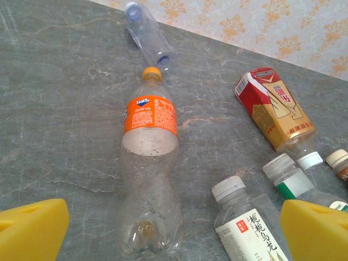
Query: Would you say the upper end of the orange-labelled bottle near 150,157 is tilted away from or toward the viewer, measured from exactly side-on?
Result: away from the viewer
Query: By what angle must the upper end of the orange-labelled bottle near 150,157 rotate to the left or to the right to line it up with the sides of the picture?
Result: turn it 2 degrees to the right
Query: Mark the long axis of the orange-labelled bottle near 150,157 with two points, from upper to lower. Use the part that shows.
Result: 147,67 and 152,256
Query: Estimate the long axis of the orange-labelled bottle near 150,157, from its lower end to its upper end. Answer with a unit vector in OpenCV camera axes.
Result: x=-0.08, y=-0.86, z=0.51
